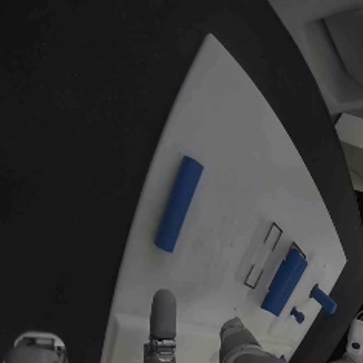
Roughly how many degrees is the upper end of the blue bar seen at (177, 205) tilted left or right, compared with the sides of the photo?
19 degrees right
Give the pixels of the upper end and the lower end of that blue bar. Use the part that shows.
(194, 159) and (162, 249)
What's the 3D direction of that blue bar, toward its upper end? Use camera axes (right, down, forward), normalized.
x=0.40, y=-0.92, z=0.07
